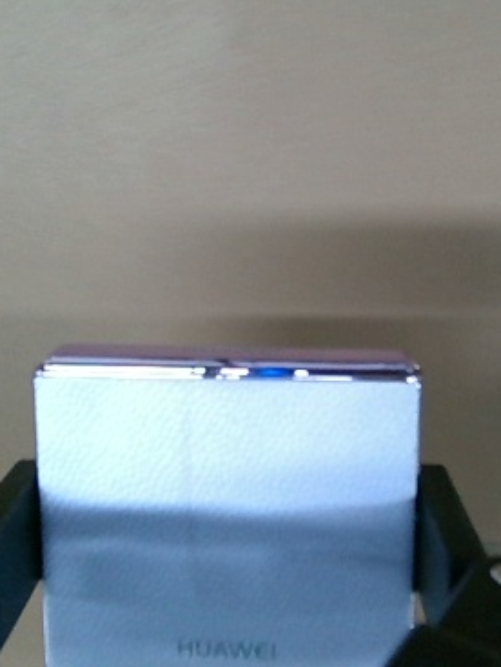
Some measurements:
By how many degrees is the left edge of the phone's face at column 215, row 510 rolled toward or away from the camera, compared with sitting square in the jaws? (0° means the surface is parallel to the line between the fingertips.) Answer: 2° away
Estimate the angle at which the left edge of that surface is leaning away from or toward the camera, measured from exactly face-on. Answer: 7° away
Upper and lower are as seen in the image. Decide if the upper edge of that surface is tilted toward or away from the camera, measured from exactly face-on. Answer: toward
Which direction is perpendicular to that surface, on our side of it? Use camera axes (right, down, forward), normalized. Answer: [-0.07, 0.22, -0.97]
